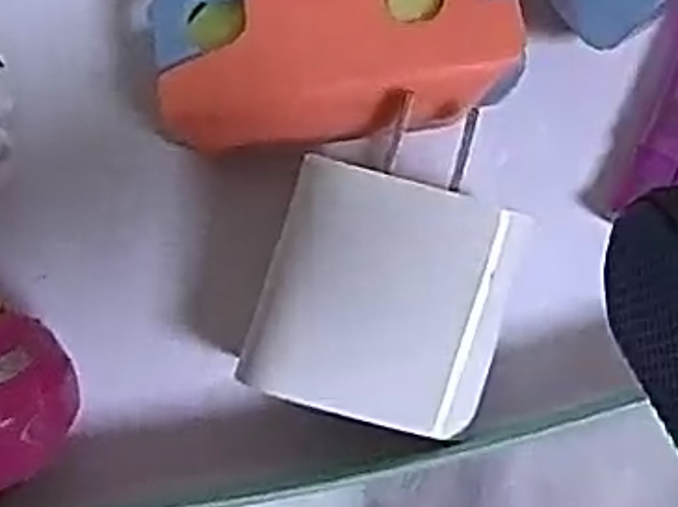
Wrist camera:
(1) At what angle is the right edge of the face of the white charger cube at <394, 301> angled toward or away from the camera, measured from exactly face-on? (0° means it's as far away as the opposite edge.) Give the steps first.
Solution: Normal (right, down, forward): [0.01, 0.00, -1.00]
Result: away by 4°
